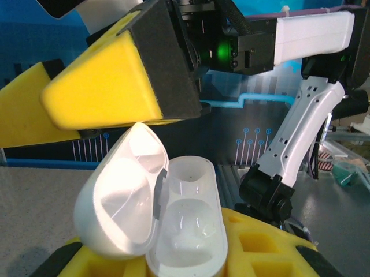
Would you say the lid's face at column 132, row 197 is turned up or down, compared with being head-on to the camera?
Up

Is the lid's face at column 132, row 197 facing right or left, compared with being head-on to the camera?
Right

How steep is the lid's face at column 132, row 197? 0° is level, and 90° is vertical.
53 degrees

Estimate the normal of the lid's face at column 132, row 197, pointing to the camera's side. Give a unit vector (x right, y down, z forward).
[0.82, -0.48, -0.31]

